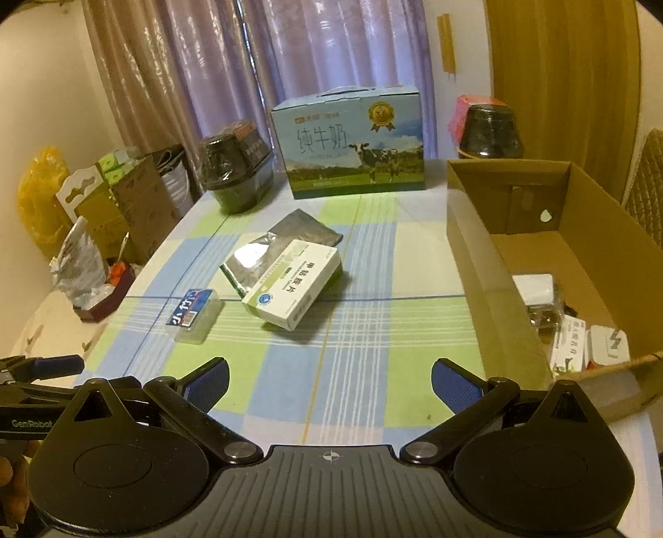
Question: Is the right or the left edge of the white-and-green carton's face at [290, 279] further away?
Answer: Left

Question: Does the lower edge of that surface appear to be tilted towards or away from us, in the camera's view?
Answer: Towards

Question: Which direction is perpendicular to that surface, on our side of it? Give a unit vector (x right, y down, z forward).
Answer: x=-0.18, y=-0.70, z=-0.69

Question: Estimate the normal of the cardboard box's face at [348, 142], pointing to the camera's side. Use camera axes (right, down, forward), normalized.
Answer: x=-0.14, y=0.66, z=-0.74

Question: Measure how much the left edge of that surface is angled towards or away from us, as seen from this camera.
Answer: Away by 6°

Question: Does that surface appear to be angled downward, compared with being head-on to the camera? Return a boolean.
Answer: True

